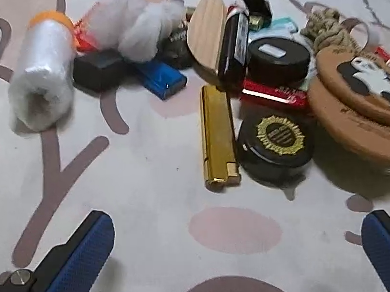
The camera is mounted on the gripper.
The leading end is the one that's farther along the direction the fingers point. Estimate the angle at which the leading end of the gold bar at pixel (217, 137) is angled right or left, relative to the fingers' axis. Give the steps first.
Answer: Ends: upper (213, 84); lower (221, 190)
Axis, lower to upper (right, down, forward): [-0.01, -0.79, 0.61]
Fingers: [0.12, -0.32, 0.94]
Result: 6° left
